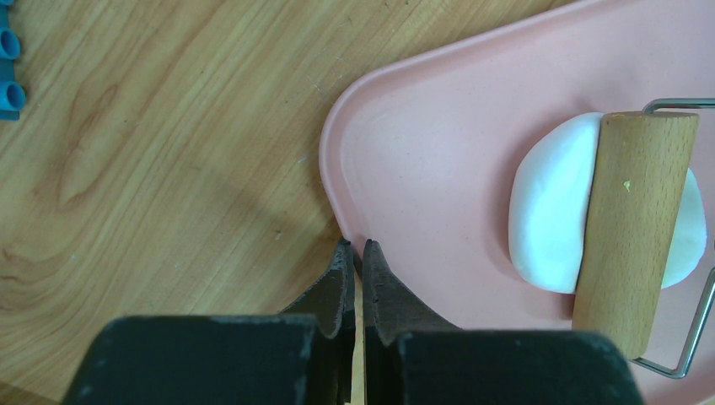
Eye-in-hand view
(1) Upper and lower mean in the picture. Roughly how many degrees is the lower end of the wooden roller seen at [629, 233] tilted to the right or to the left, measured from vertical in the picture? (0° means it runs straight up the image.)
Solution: 11 degrees left
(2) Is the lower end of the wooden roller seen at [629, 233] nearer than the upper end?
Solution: No
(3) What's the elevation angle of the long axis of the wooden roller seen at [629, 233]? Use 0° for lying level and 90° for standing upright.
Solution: 5 degrees
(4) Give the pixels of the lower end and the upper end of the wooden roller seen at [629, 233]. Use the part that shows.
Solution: [605, 350] and [652, 112]
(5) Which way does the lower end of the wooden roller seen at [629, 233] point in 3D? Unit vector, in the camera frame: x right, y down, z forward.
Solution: [0.03, 0.96, 0.27]
